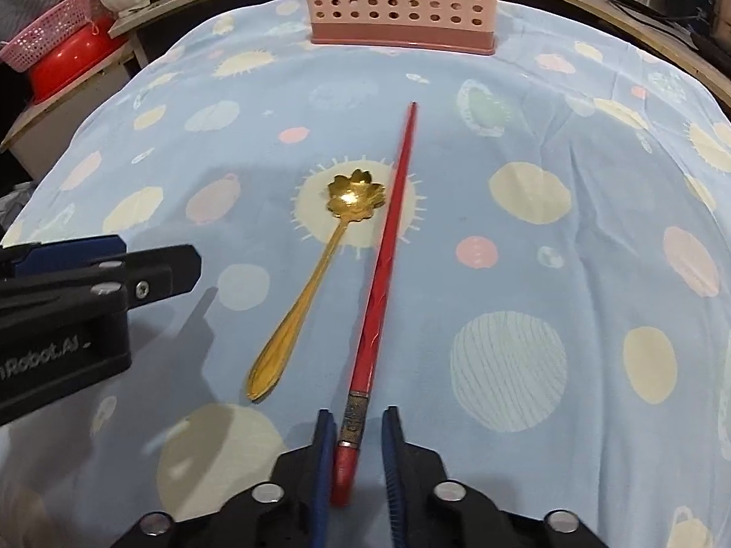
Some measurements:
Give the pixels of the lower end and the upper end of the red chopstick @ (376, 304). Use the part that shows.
(337, 506) and (414, 102)
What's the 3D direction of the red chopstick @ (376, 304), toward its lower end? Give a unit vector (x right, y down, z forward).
x=-0.17, y=0.80, z=-0.58
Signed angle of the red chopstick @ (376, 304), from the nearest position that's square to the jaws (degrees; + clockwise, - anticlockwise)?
14
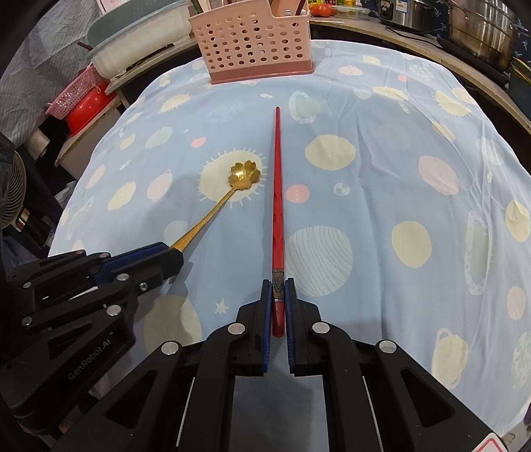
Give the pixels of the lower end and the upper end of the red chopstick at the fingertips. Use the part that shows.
(278, 337) and (277, 107)
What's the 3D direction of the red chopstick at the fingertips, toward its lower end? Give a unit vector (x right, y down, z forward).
x=-0.03, y=0.85, z=-0.52
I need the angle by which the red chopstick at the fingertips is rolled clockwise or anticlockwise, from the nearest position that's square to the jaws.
anticlockwise by 1 deg
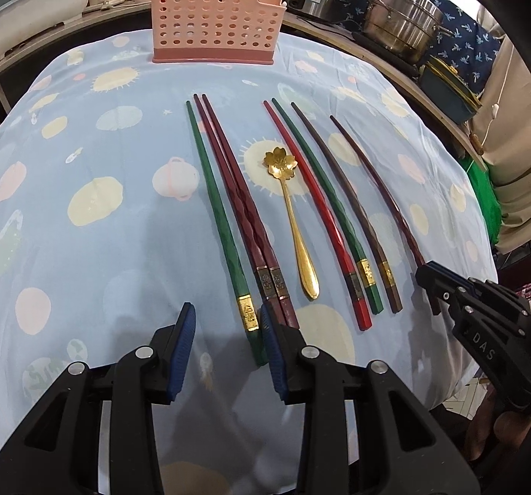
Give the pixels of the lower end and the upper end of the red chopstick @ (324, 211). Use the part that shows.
(366, 329) and (264, 100)
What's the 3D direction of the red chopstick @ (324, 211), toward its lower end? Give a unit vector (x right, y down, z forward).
x=0.26, y=0.90, z=-0.36
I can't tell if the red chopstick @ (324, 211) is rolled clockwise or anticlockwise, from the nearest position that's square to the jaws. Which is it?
anticlockwise
